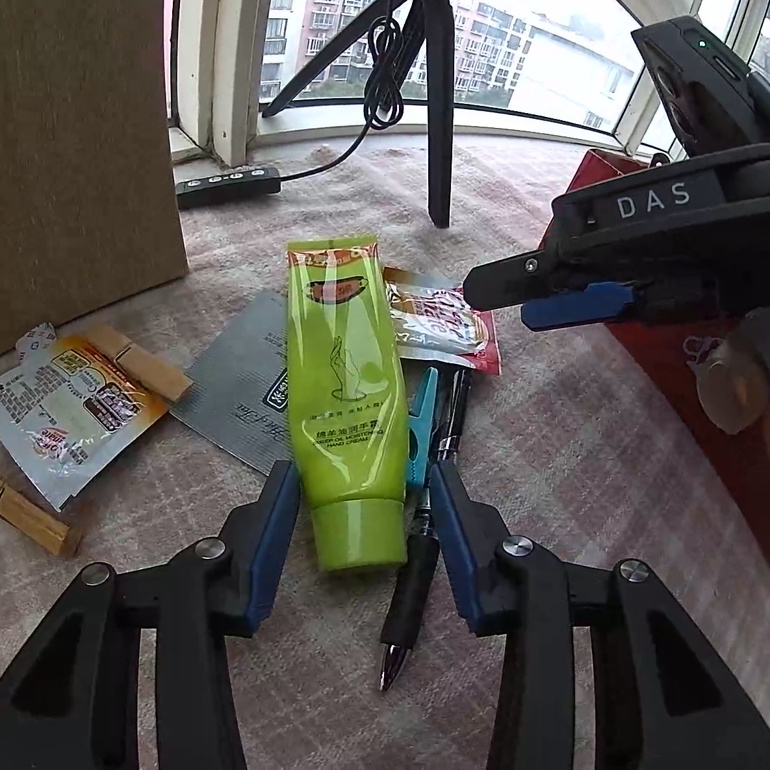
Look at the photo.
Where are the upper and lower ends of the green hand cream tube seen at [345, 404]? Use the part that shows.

[329, 238] and [365, 570]

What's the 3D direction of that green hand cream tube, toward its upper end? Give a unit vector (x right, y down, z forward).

x=-0.15, y=-0.79, z=0.60

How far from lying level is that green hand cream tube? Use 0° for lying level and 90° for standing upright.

5 degrees

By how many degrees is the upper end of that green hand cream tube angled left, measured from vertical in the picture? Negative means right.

6

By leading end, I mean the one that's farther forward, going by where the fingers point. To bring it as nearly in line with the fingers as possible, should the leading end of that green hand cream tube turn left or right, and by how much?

turn it right by 8 degrees

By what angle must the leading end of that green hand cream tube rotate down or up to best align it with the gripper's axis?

turn it down by 34 degrees

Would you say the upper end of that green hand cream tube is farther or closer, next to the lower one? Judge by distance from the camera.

farther

